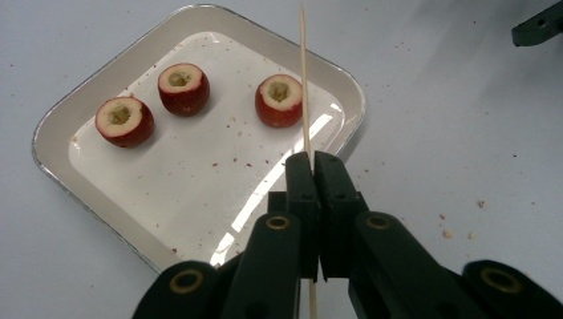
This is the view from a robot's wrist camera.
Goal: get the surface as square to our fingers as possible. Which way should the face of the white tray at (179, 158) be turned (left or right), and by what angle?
0 degrees
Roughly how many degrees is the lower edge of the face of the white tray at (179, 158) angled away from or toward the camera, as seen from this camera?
26 degrees toward
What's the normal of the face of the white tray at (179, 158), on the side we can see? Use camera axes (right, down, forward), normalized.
(0.00, -0.42, -0.91)
